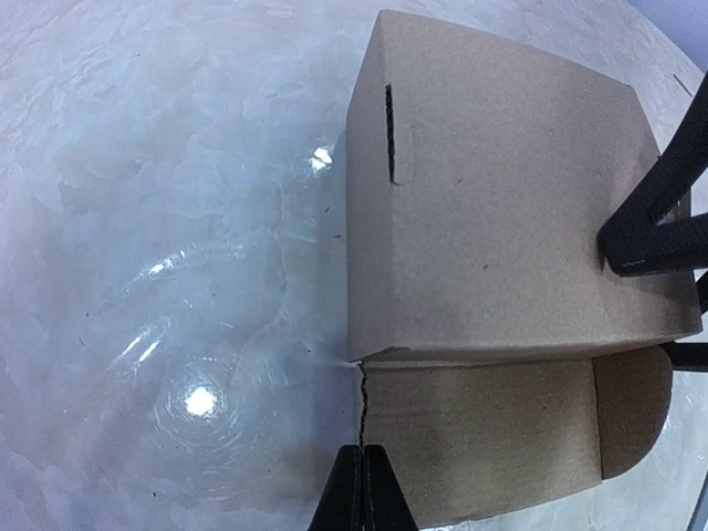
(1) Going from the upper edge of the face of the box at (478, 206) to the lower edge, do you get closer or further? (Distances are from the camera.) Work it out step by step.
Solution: Normal (right, down, forward): x=0.17, y=-0.28, z=-0.95
Result: closer
